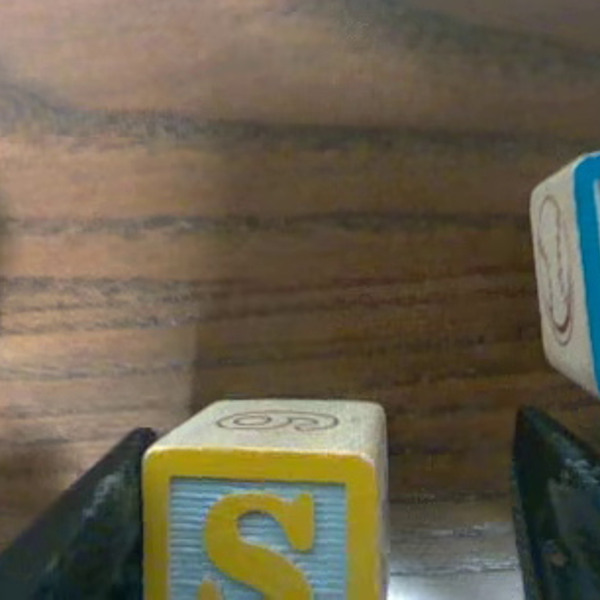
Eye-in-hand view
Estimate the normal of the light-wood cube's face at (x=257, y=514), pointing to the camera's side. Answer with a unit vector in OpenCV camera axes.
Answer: (-0.12, 0.03, -0.99)
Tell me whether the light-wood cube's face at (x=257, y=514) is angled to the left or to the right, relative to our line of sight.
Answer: left
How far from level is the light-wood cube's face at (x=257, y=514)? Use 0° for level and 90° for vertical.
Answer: 3 deg
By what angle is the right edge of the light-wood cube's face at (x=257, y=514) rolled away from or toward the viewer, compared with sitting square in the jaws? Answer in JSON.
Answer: {"direction": "toward", "degrees": 5}
